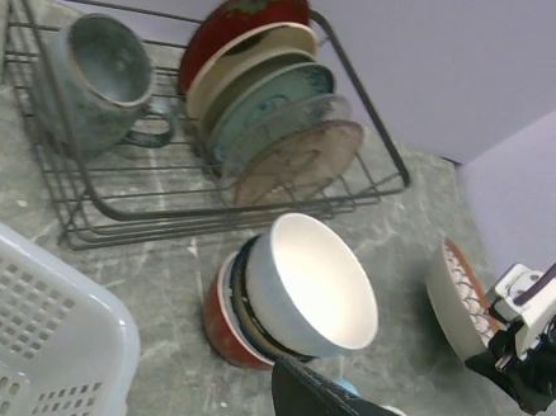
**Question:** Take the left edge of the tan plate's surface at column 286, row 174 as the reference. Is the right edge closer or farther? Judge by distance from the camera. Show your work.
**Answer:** Normal (right, down, forward): x=0.59, y=0.60, z=-0.54
Result: Farther

